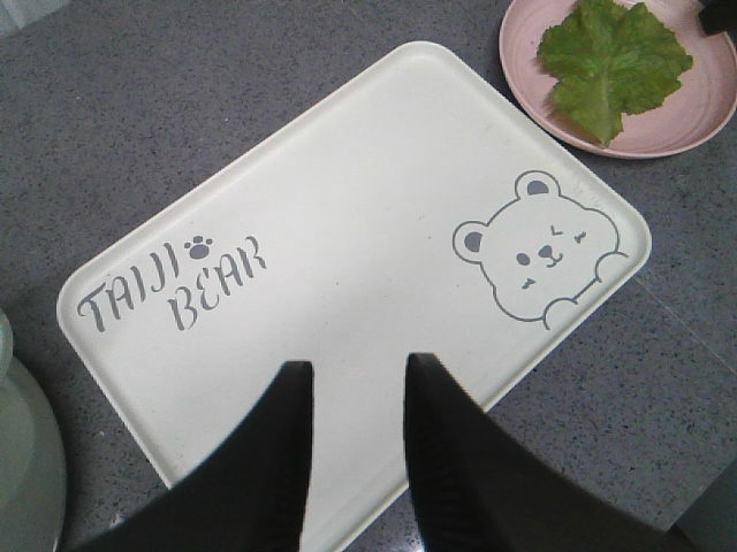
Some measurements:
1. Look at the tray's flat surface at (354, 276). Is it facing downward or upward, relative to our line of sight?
up
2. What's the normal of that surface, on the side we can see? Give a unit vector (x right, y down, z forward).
[0.01, -0.34, -0.94]
